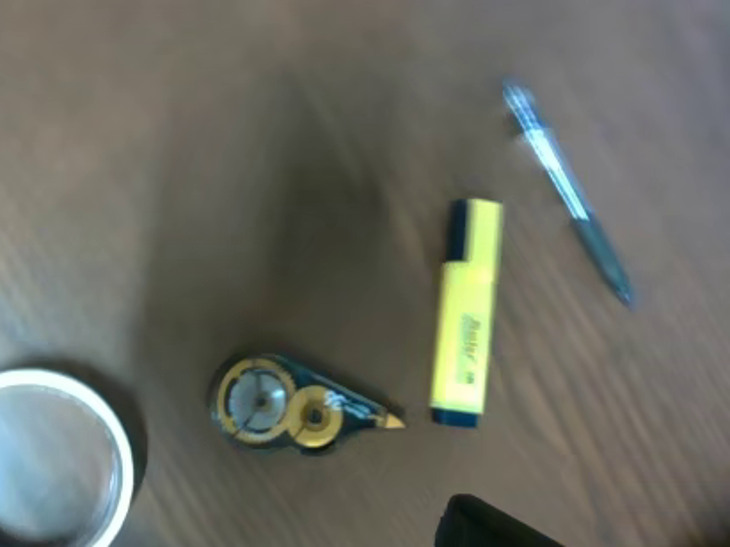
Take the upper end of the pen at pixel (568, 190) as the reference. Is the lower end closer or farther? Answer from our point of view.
Farther.

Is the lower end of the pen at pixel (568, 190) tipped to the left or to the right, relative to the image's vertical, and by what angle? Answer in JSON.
{"direction": "right", "degrees": 29}

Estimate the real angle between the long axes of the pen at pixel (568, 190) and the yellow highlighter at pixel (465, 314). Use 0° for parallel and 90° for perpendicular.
39 degrees.

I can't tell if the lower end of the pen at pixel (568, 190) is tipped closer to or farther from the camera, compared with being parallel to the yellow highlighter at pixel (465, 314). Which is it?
Farther.

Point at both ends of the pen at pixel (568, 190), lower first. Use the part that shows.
(631, 305) and (508, 80)

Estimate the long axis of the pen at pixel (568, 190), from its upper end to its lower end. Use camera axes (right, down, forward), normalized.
[0.47, 0.87, 0.13]

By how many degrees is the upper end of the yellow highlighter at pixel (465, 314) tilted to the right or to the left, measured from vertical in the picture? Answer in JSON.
{"direction": "right", "degrees": 7}

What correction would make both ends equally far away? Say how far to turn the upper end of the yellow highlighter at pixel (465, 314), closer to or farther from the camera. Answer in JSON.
{"turn": "closer", "degrees": 8}

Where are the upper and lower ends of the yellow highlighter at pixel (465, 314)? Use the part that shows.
(478, 199) and (452, 426)

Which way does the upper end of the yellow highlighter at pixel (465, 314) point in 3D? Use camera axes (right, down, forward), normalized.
[0.11, -0.98, 0.18]

